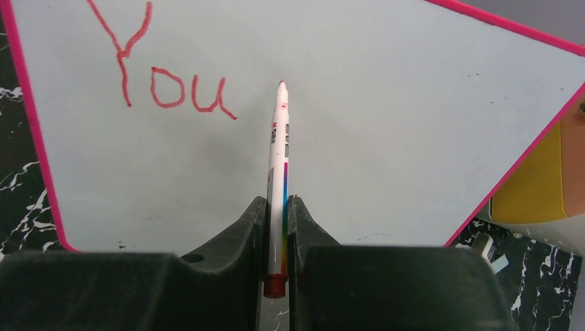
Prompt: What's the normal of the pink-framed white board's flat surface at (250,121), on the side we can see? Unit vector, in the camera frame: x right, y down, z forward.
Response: x=0.11, y=0.59, z=-0.80

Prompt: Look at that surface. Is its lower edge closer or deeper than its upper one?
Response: Deeper

